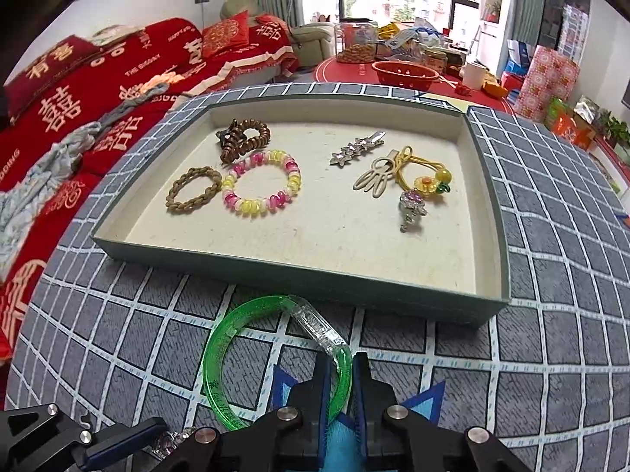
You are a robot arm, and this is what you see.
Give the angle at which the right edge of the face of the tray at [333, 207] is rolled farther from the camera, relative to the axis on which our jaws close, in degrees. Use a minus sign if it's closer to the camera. -2
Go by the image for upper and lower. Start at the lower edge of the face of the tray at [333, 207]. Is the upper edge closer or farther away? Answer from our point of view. farther away
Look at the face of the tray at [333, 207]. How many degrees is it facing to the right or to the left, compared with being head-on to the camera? to the left by 4°
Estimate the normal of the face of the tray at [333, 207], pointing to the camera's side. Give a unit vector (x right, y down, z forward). [-0.10, -0.63, -0.77]
